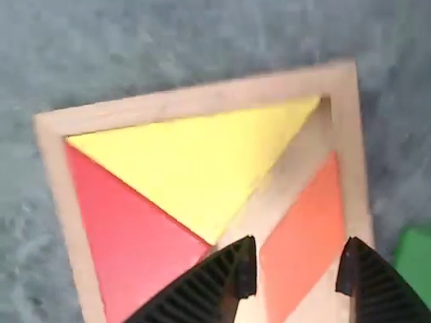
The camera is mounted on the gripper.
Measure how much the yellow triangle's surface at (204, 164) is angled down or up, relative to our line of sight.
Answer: 7 degrees down.
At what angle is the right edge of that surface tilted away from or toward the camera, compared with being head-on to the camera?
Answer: 14 degrees toward the camera.
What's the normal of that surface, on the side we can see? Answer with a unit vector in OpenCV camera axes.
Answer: (-0.22, 0.11, -0.97)
